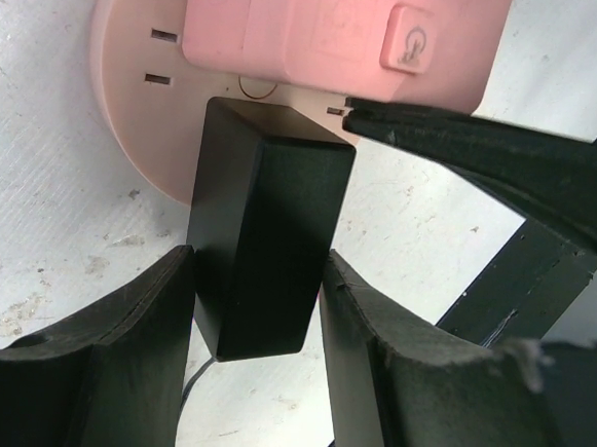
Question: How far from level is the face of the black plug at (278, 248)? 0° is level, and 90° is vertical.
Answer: 7 deg.

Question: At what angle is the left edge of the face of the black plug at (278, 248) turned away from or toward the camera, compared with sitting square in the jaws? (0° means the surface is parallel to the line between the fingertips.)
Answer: Toward by 20 deg.

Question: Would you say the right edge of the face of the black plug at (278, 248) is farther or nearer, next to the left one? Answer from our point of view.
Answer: Farther.

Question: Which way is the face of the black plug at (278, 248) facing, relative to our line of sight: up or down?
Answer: Down.

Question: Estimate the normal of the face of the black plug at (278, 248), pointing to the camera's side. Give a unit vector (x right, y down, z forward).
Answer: [0.38, 0.45, -0.81]

